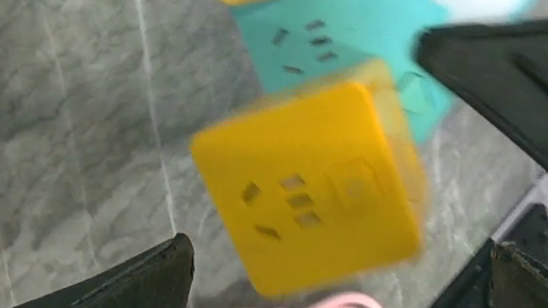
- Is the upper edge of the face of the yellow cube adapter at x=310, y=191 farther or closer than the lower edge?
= Closer
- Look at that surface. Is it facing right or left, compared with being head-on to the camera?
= Left
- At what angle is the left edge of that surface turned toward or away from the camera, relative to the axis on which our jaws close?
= 6° away
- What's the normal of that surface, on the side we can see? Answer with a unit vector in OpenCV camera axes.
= (-0.26, 0.30, -0.92)
